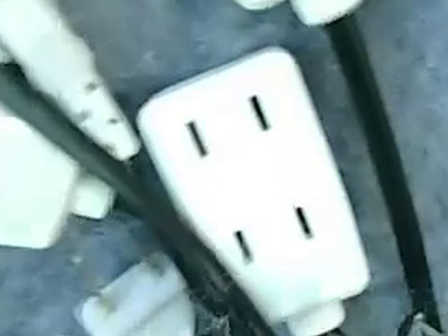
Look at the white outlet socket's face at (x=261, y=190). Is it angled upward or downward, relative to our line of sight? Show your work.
Normal (right, down, forward): (-0.04, 0.33, -0.94)
Result: Down
